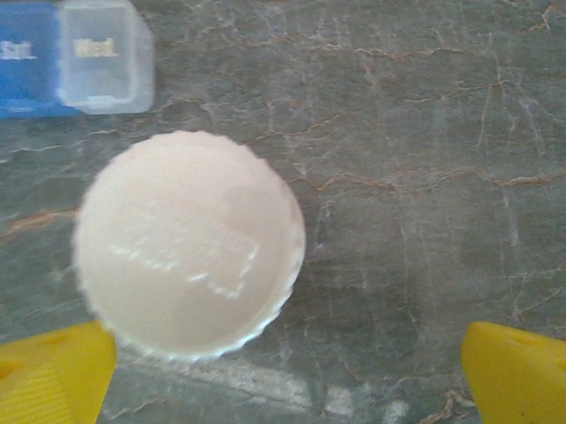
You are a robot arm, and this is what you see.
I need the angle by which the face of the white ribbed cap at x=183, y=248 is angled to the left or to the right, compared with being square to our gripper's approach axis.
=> 0°
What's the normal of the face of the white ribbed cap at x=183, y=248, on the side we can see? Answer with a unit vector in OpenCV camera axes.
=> x=-0.01, y=-0.01, z=-1.00
